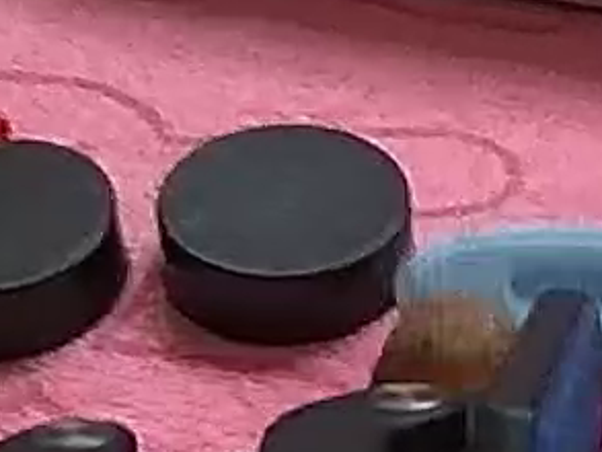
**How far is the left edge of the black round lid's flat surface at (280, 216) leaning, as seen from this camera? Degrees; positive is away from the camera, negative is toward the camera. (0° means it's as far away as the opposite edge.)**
5

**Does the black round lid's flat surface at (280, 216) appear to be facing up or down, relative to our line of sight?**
up

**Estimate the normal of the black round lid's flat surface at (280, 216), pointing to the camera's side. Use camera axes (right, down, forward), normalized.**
[-0.05, -0.79, -0.61]

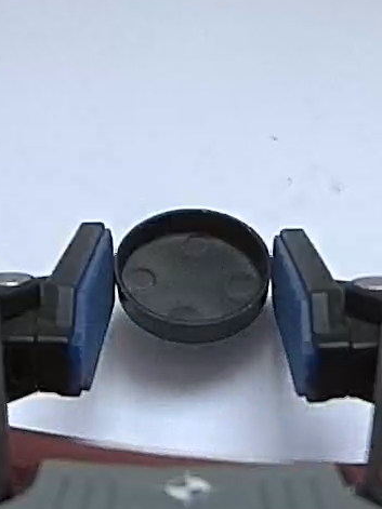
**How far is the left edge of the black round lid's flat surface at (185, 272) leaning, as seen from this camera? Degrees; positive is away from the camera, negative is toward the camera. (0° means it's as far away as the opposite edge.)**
-1

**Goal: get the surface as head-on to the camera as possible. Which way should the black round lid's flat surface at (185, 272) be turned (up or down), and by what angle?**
turn it 7° up

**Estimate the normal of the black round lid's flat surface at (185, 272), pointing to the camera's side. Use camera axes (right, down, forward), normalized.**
[0.02, 0.10, -0.99]

